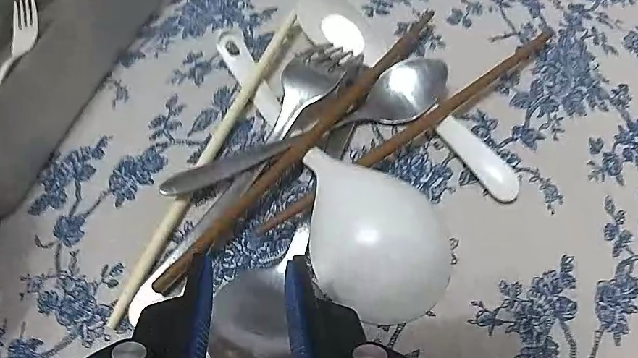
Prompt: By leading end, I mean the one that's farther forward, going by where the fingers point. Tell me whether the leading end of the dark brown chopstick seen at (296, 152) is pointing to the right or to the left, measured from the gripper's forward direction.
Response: Right.

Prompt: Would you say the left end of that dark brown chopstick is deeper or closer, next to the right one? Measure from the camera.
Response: Closer.

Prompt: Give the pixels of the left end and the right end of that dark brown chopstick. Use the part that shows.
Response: (155, 289) and (433, 13)

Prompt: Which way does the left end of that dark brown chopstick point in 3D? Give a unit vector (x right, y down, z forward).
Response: (-0.64, 0.67, -0.38)

